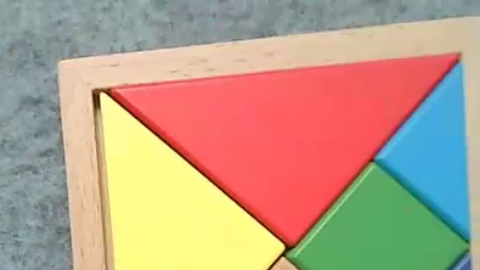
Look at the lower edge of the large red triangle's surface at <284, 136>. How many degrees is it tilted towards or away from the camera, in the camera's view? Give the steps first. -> Normal (right, down, forward): [0.17, -0.25, -0.95]
Result: Towards by 15°
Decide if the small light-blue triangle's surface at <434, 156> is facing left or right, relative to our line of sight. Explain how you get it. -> Normal (right, down, forward): [0.17, -0.24, -0.96]
Result: Right
